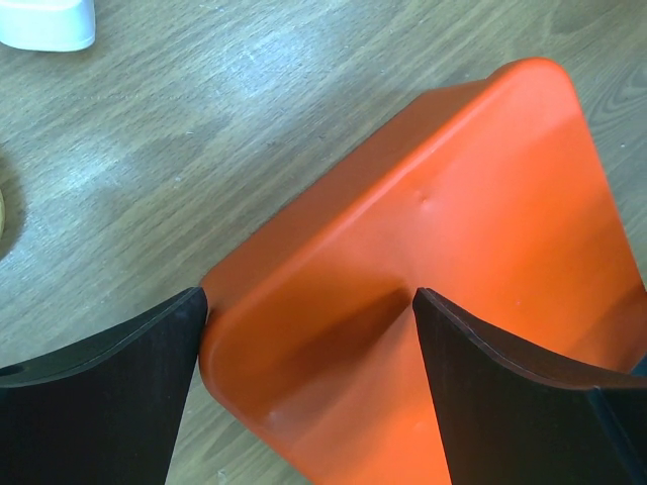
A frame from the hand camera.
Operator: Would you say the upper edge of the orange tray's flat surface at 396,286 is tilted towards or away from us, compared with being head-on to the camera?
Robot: towards
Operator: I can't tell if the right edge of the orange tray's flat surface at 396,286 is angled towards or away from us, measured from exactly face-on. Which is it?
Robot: away
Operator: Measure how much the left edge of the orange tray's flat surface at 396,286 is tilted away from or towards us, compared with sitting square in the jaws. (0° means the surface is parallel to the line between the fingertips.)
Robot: towards by 20 degrees
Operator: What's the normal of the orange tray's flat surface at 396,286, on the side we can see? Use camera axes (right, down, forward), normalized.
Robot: (0.34, 0.21, -0.92)
